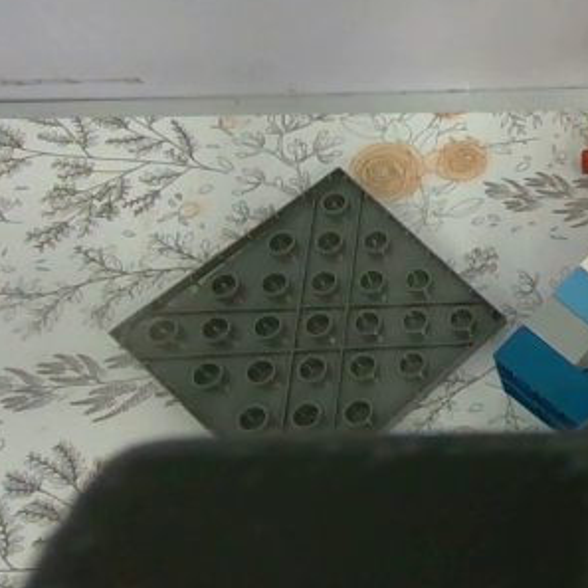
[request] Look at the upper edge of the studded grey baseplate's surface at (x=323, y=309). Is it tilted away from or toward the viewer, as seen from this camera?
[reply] away from the viewer
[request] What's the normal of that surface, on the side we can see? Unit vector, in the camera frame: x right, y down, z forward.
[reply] [-0.26, -0.32, -0.91]
